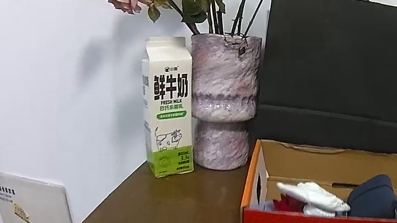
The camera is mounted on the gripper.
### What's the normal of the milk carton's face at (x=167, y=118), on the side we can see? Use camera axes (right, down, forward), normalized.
[0.34, 0.20, -0.92]

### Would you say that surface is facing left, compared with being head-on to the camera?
No

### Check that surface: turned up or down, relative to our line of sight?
Down

